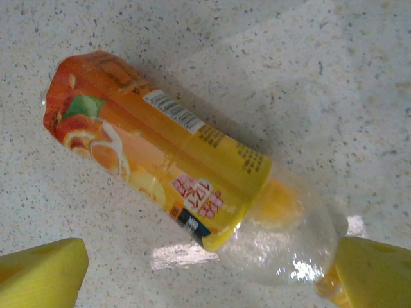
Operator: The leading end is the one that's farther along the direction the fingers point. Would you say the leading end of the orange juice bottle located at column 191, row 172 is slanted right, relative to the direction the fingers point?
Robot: no
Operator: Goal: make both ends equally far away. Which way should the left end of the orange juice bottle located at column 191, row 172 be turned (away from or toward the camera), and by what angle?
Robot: turn it 8 deg toward the camera
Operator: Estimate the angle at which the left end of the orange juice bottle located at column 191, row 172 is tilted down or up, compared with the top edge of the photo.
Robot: 37 deg up
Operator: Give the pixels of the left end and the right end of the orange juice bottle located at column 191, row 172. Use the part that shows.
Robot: column 56, row 68 and column 325, row 273
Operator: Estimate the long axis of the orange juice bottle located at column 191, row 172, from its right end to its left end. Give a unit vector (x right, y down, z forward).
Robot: (-0.80, -0.60, 0.09)
